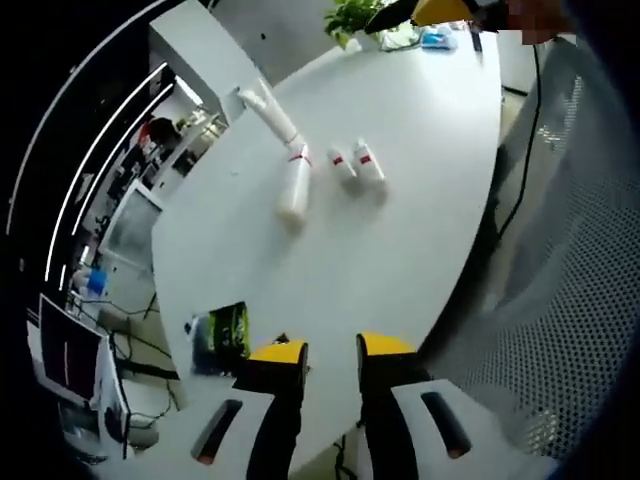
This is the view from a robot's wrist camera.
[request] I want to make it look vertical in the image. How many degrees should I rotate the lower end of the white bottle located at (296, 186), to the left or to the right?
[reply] turn it right by 9 degrees
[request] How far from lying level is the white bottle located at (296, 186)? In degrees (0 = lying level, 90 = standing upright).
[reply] 3 degrees
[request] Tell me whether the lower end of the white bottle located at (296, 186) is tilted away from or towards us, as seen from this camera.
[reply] towards
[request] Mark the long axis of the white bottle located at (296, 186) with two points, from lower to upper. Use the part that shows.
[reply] (289, 228) and (303, 144)
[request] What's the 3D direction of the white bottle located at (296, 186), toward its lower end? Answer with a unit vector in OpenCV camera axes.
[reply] (-0.05, 0.89, -0.44)
